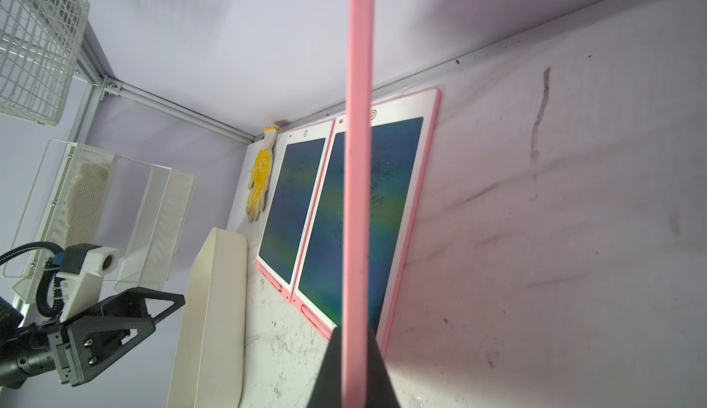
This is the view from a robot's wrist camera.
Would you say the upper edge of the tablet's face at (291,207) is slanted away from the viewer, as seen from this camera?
yes

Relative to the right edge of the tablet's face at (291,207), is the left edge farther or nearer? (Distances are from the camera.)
farther

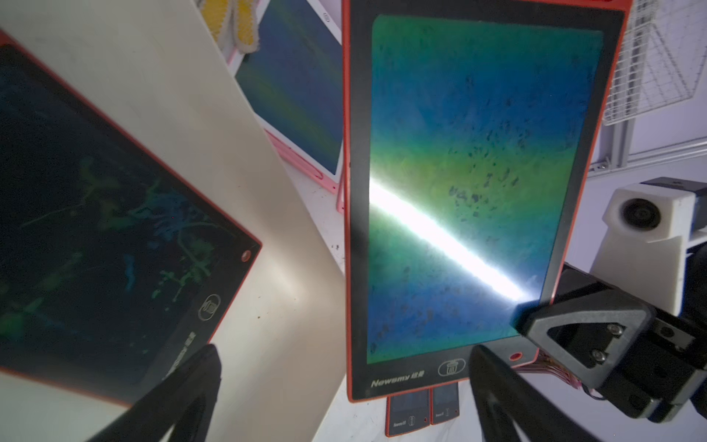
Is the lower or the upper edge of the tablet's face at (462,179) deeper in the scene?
lower

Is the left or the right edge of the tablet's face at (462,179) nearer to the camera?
left

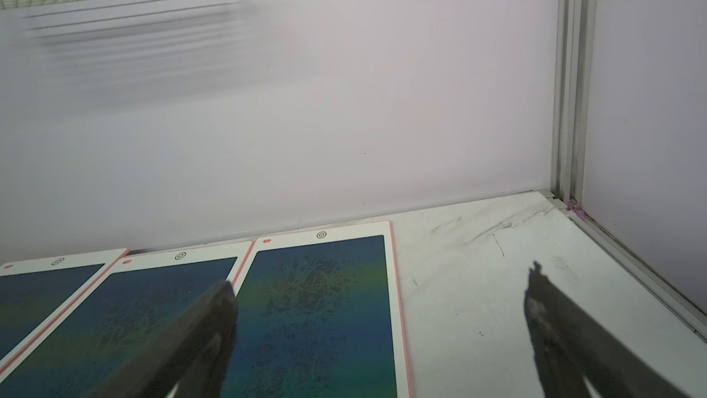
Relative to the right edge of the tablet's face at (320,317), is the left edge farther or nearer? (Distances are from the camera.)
farther

